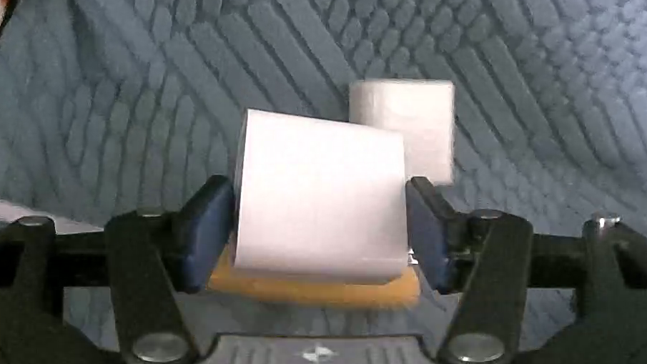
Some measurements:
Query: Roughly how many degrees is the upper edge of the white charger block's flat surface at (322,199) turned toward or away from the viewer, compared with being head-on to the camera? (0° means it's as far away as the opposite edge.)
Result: Away from the viewer by 19°
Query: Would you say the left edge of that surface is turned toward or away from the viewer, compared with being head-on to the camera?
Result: Toward the viewer
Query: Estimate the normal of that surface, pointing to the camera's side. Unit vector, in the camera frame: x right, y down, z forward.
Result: [0.25, -0.35, -0.90]
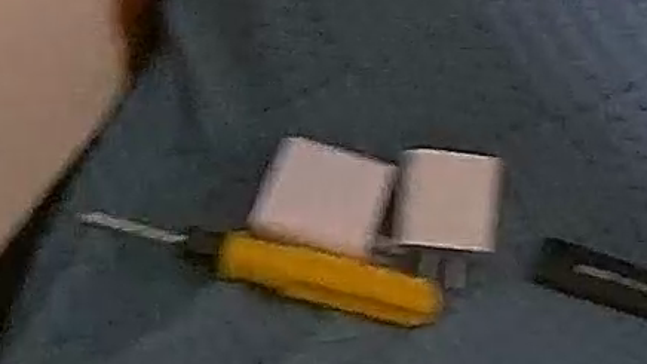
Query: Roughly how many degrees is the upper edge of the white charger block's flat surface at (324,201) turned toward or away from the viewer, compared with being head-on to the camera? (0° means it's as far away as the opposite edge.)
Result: Away from the viewer by 35°
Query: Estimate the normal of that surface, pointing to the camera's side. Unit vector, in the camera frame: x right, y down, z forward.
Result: [0.05, -0.58, -0.81]
